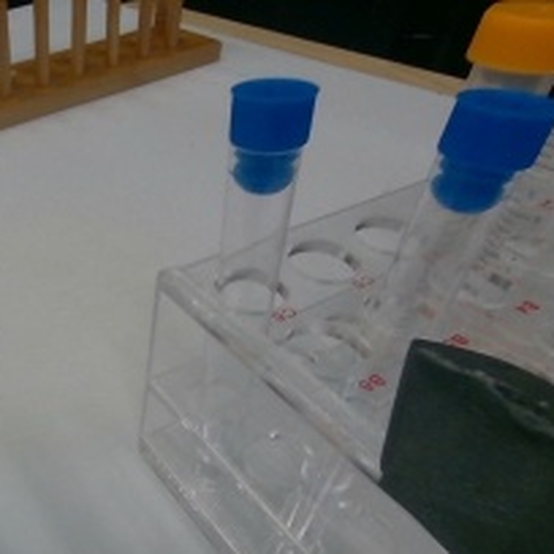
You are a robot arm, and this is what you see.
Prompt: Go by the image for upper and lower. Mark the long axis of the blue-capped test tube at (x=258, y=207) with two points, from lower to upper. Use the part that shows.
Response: (x=244, y=324) and (x=273, y=80)

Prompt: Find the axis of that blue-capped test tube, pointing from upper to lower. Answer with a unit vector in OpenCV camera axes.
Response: (-0.11, 0.79, 0.61)

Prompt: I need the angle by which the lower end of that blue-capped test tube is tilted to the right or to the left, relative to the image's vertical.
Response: to the left by 7 deg

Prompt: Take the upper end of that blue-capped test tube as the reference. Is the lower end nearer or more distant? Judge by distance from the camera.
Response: more distant

